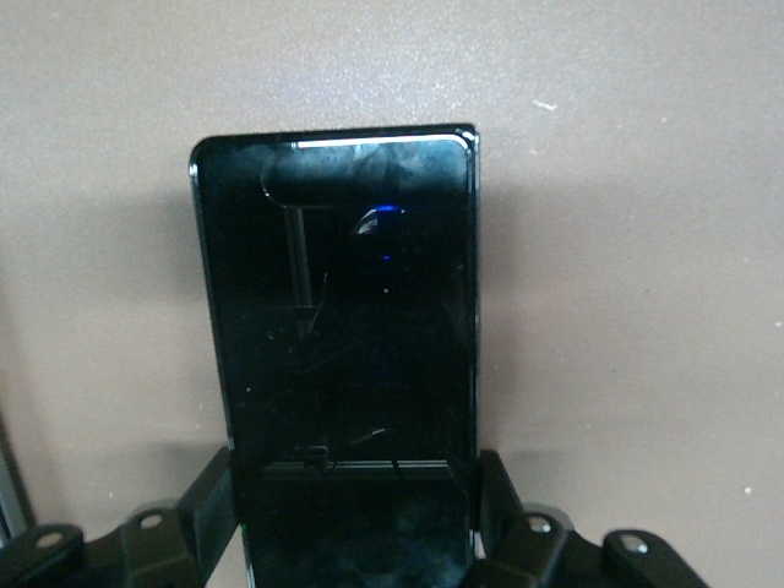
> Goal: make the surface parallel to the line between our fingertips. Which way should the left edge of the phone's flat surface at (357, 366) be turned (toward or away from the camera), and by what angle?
turn it 2 degrees toward the camera
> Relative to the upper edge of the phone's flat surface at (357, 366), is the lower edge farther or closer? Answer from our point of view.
farther
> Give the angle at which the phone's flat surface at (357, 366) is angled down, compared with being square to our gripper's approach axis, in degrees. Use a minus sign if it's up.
7
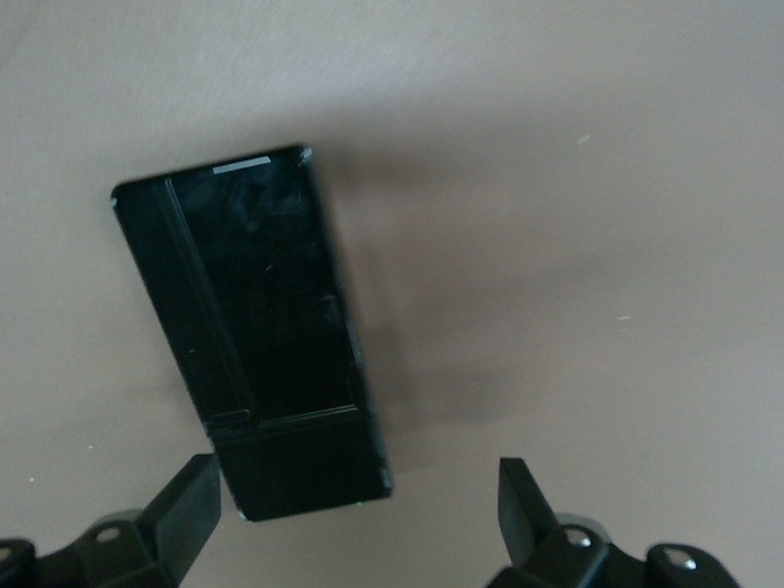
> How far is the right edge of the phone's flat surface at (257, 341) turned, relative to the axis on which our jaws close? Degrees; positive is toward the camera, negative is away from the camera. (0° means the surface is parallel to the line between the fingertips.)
-5
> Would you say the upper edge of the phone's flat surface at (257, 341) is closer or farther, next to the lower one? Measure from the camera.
closer
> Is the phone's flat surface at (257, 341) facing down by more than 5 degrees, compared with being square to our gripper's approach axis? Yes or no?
yes
